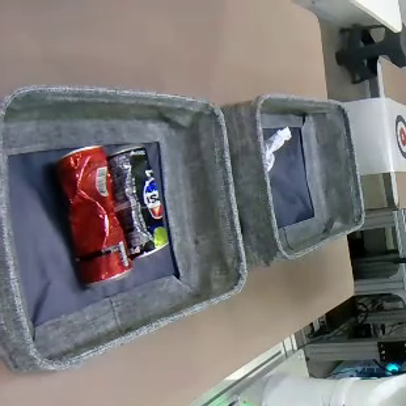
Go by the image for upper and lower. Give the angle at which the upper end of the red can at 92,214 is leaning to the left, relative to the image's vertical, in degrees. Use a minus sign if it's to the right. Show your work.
Ends: upper 80,148; lower 108,280
Result: 12
